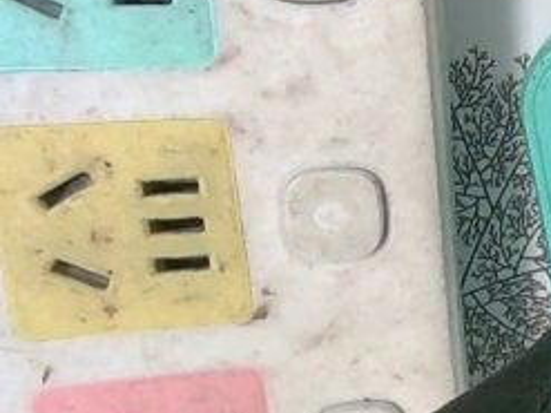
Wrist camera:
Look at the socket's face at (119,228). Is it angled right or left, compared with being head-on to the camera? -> left
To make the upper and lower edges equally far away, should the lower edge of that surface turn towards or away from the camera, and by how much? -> turn it towards the camera by 15°
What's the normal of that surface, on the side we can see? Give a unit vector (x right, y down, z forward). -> x=-0.18, y=0.23, z=-0.96
